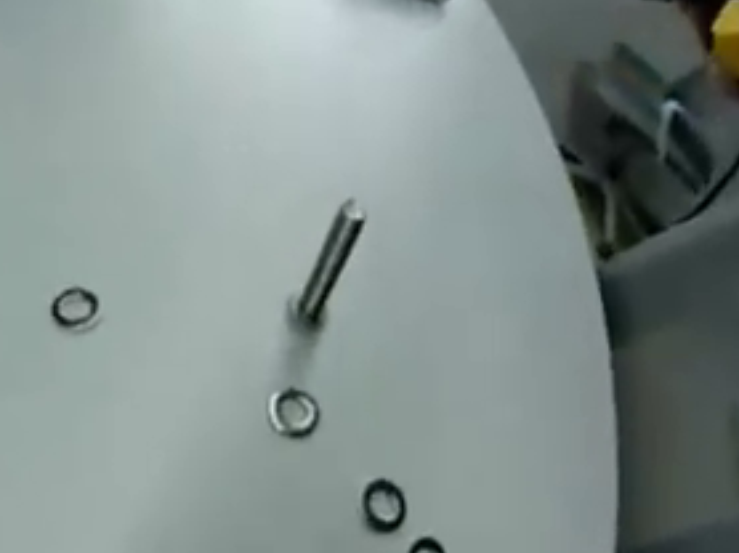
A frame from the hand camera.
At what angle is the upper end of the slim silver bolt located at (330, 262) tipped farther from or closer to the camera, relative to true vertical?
1° closer
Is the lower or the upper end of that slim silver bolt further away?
lower
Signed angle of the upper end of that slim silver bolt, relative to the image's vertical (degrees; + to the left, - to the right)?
-24
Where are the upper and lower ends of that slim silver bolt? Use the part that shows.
(357, 201) and (302, 322)
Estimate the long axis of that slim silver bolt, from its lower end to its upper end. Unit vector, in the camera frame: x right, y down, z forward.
x=0.38, y=-0.62, z=-0.69
